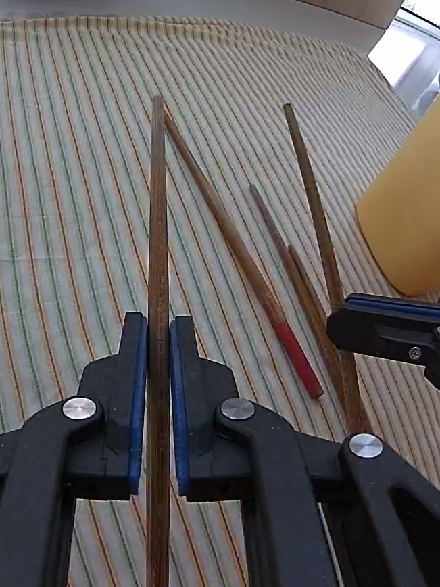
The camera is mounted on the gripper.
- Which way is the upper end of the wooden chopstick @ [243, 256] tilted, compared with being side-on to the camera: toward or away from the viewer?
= away
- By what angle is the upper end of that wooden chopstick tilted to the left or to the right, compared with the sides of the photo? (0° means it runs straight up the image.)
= left by 29°
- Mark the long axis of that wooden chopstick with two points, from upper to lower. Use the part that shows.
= [163, 116] and [316, 398]
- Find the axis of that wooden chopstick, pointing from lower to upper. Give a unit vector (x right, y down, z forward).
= (-0.44, -0.87, 0.23)
